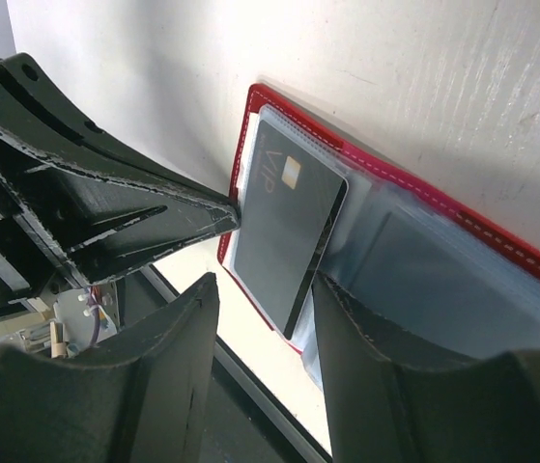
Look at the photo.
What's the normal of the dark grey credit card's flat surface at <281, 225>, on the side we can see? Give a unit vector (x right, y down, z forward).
(-0.76, 0.22, -0.61)
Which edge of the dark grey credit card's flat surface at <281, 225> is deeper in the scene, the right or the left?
the left edge
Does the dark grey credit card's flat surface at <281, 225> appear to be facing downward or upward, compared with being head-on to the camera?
downward
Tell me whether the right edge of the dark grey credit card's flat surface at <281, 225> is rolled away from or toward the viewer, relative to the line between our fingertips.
toward the viewer
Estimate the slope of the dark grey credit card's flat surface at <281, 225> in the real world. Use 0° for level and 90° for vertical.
2 degrees
